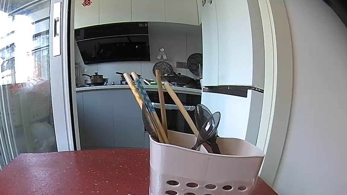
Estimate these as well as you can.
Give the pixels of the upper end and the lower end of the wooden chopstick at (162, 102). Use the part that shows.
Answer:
(157, 69) and (165, 135)
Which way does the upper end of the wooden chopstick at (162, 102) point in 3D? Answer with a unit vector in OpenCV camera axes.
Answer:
(-0.10, -0.90, 0.43)
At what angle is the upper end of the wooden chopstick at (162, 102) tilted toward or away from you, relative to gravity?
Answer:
away by 28°
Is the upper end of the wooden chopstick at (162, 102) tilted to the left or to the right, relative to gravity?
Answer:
left
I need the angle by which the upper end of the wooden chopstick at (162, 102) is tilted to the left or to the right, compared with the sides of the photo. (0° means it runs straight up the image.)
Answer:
left by 7°
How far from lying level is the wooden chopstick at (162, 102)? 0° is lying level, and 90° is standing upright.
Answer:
61°
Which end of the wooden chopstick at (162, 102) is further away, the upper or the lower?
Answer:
upper
